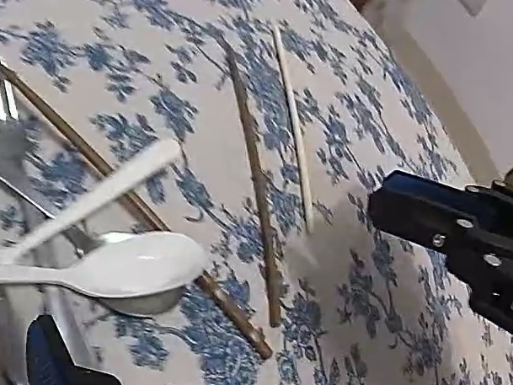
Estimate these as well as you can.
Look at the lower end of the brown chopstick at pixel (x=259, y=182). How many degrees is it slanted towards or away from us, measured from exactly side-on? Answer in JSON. {"direction": "towards", "degrees": 38}
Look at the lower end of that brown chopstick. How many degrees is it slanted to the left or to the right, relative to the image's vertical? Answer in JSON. {"direction": "right", "degrees": 10}
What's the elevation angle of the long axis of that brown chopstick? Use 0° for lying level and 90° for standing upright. 1°
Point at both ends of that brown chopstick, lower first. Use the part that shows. (x=275, y=326) and (x=225, y=40)
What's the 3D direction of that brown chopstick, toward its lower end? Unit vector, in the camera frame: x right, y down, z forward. (0.14, 0.82, -0.56)
